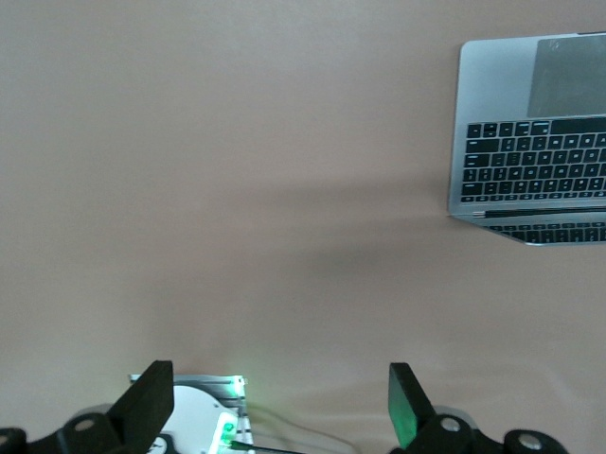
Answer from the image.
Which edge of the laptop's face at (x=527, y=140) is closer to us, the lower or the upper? Upper.
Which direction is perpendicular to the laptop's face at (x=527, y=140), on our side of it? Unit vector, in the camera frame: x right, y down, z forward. x=-0.04, y=0.36, z=-0.93
